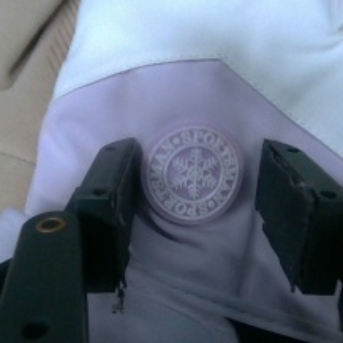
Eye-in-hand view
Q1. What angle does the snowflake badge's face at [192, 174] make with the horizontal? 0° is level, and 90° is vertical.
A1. 15 deg.

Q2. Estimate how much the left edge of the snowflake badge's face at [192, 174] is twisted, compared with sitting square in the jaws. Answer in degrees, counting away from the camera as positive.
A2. 1

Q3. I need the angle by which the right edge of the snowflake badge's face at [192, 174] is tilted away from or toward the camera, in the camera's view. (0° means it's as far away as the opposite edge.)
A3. Away by 4 deg.

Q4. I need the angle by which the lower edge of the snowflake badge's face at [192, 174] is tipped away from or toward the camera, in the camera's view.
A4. Toward by 1 deg.

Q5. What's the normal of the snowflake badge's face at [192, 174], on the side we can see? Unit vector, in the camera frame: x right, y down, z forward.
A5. x=0.01, y=-0.02, z=-1.00

